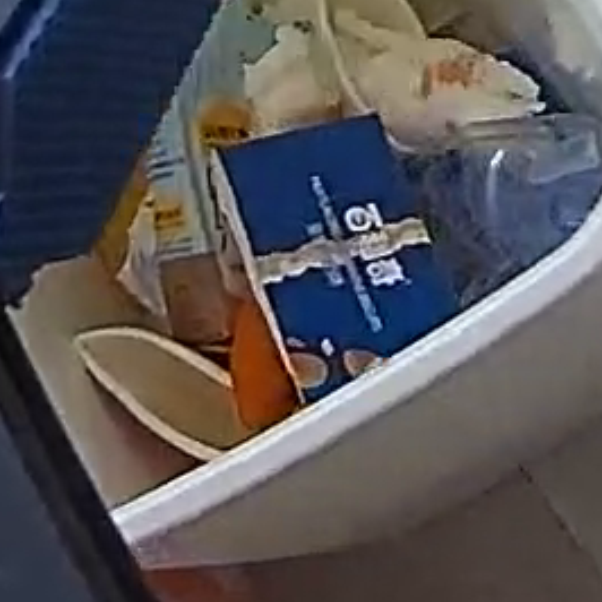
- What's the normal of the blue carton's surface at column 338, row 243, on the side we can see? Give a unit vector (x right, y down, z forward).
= [-0.18, -0.17, -0.97]
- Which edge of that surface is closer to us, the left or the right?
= Right.
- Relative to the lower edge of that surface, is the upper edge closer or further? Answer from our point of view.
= Further.
